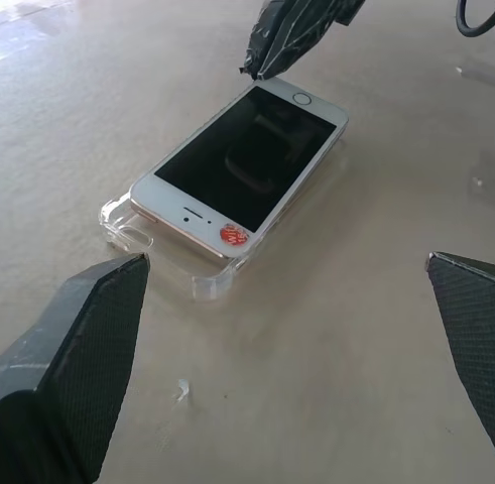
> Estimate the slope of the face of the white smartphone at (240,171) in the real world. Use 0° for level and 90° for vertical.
6°
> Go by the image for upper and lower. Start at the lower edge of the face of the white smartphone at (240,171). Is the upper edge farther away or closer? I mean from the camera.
farther away
